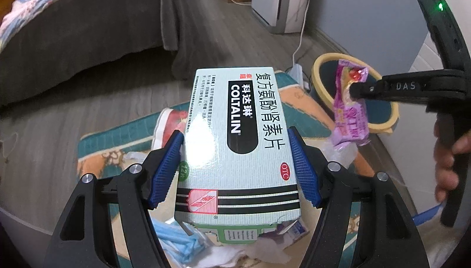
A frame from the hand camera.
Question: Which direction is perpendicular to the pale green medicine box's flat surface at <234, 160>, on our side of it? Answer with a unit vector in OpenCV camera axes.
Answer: x=-0.05, y=-0.51, z=-0.86

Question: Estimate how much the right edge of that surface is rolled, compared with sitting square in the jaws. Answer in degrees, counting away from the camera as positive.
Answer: -3

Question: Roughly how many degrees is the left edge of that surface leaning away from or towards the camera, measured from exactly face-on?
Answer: 3° away

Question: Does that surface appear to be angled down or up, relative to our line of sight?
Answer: up

